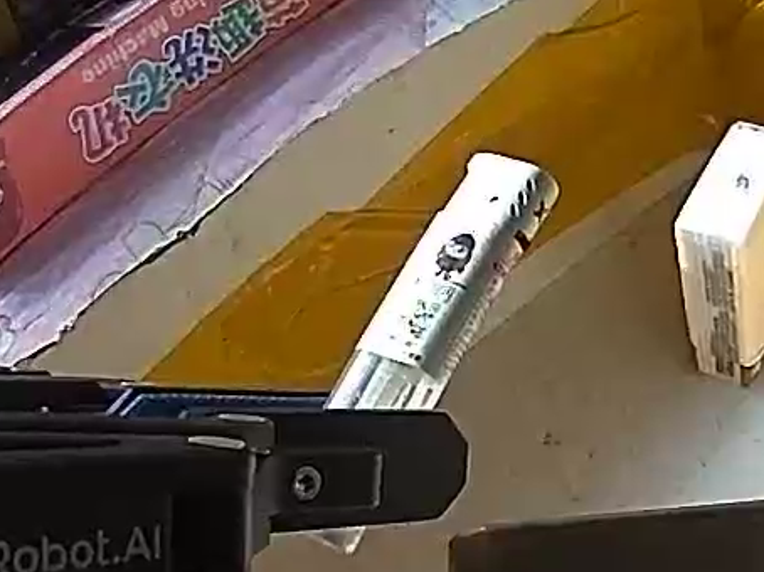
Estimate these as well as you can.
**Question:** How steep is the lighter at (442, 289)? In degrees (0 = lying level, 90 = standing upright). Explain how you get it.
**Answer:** Ends: lower (363, 426); upper (525, 155)
Axis, upper to lower (right, down, forward): [-0.50, 0.82, -0.28]
Up: [-0.28, -0.69, -0.67]
Result: 13 degrees.

